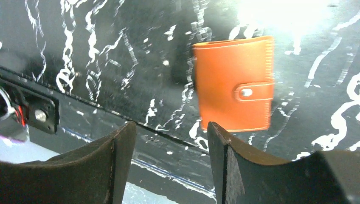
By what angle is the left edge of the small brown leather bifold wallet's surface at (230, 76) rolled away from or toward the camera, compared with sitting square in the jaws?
away from the camera by 13°
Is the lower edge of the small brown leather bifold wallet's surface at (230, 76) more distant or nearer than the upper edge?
more distant
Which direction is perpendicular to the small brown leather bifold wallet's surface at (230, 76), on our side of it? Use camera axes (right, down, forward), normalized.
x=-0.22, y=0.40, z=-0.89
